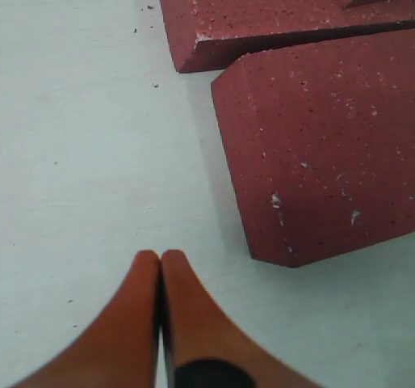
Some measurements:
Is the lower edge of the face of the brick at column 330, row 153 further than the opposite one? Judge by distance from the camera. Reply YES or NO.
NO

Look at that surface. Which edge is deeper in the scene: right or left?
the right edge

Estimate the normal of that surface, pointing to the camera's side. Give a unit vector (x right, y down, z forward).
(0.36, -0.08, -0.93)

